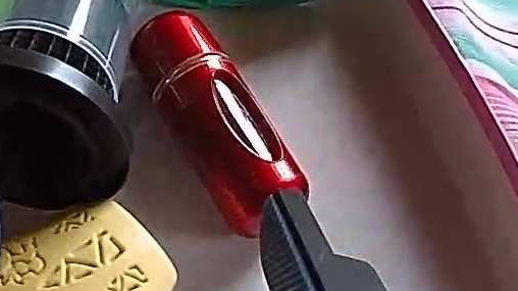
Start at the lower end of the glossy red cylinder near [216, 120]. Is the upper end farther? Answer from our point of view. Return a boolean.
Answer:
True
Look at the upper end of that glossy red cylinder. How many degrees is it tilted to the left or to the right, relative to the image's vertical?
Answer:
Left by 30 degrees
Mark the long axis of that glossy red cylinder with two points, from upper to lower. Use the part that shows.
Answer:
[156, 17] and [276, 223]
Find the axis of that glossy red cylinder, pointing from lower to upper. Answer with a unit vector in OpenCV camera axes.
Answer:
x=-0.50, y=-0.82, z=0.27
